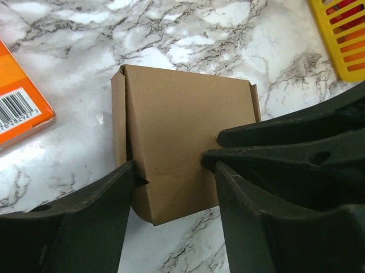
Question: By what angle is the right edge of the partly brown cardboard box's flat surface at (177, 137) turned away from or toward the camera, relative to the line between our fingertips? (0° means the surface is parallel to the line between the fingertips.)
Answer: 31° away

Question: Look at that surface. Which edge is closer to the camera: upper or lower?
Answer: lower

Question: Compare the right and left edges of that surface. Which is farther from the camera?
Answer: right

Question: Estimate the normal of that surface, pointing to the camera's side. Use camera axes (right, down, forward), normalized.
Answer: (0.51, -0.21, -0.84)

